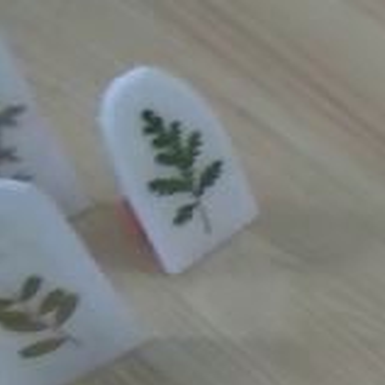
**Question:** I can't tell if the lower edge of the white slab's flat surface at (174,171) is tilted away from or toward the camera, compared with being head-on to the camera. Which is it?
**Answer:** away

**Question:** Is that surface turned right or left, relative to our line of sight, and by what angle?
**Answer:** 39° right

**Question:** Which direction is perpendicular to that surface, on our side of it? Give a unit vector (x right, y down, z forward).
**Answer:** [0.59, 0.40, -0.70]

